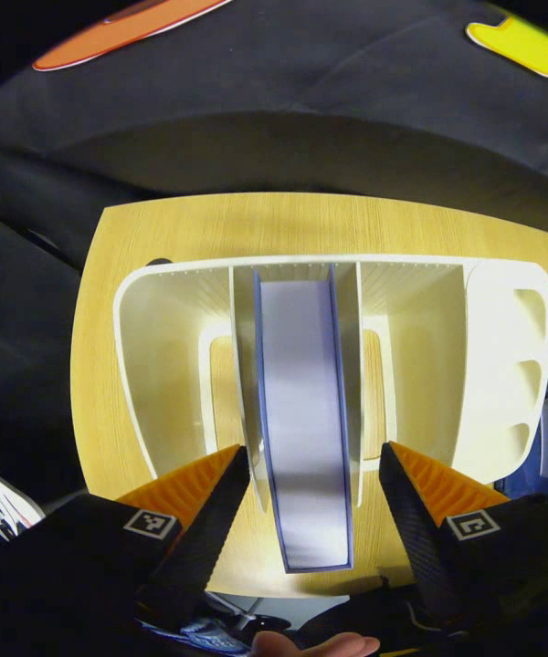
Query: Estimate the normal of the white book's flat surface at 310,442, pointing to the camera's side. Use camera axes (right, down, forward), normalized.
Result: (-0.12, -0.15, -0.98)
